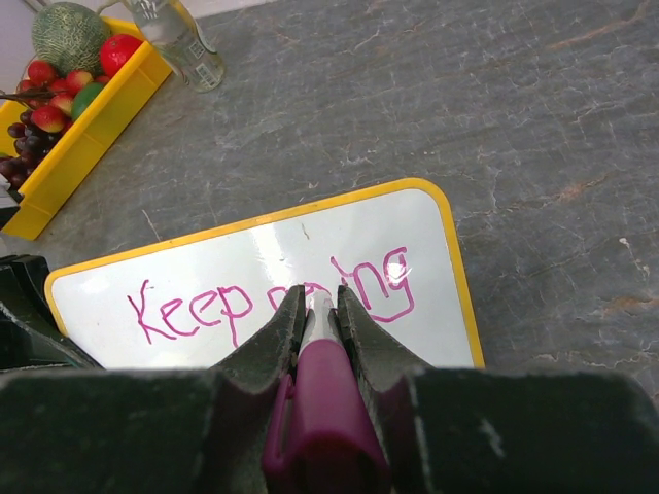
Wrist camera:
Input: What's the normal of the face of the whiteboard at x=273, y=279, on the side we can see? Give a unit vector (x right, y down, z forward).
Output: x=-0.25, y=0.24, z=-0.94
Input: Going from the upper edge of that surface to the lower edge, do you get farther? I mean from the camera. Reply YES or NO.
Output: YES
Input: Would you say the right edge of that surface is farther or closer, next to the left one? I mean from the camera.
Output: closer
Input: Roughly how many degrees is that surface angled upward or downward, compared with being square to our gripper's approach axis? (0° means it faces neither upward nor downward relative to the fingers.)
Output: upward by 36 degrees
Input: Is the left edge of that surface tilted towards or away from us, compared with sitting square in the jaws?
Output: away from us
